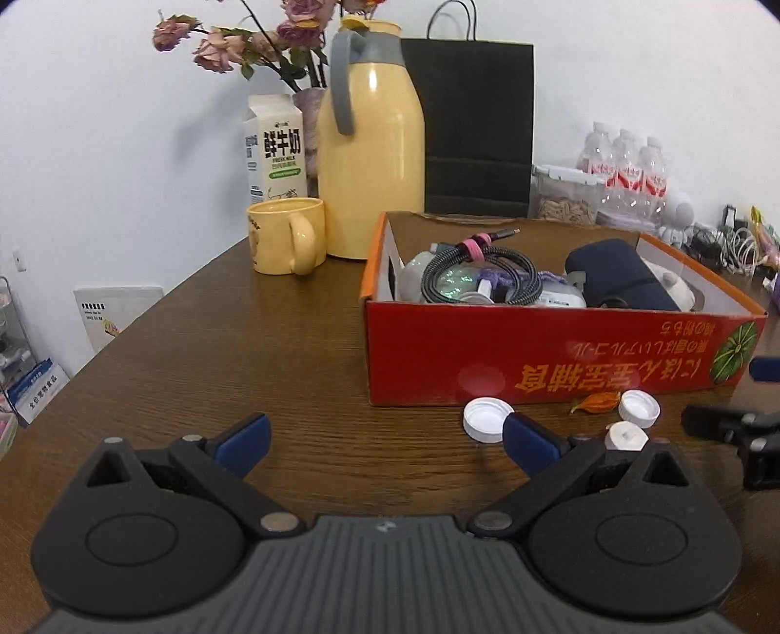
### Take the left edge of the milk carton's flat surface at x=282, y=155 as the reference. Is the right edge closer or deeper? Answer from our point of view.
Deeper

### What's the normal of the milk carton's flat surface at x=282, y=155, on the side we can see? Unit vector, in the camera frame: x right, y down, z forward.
(0.62, 0.34, -0.71)

